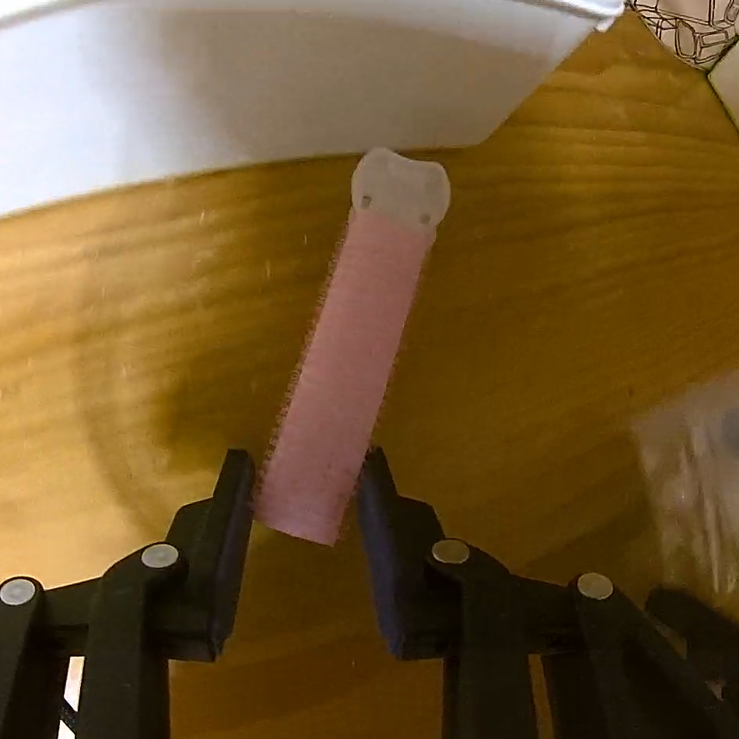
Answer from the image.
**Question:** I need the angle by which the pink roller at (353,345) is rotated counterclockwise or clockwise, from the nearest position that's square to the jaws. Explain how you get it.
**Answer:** Ends: upper (410,154); lower (289,535)
Axis, lower to upper (right, down, forward): [0.28, -0.93, 0.23]
Fingers: [-0.15, -0.32, 0.94]
Result: clockwise by 21°

